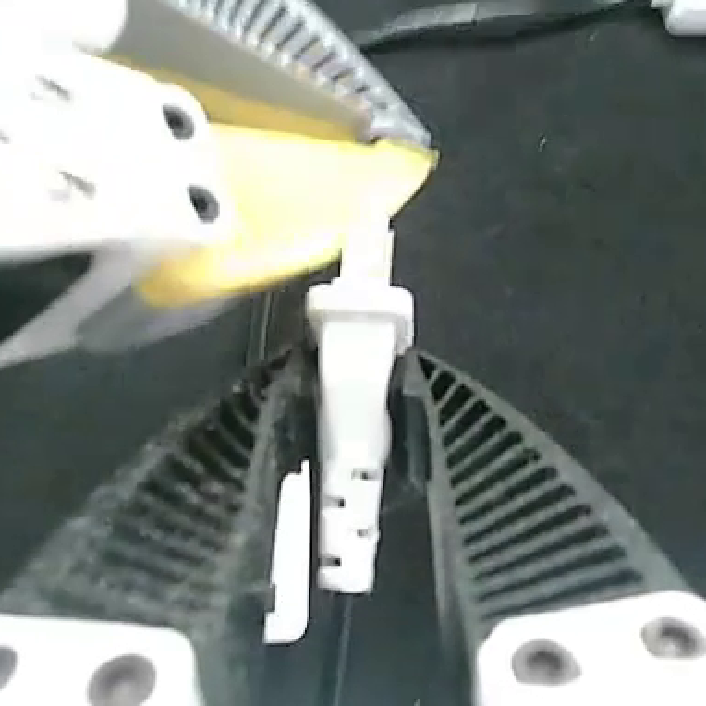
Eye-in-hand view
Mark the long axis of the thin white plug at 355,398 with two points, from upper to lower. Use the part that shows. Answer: 365,219 and 343,592
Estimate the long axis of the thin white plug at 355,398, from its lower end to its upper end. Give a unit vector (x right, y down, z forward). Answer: [0.05, -0.99, 0.12]
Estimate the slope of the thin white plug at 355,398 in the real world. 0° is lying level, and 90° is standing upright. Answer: 10°
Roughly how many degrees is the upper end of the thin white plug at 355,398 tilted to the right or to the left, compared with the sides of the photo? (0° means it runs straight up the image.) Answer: Right by 3°
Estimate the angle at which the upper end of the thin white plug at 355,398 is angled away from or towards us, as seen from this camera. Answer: Away by 4°
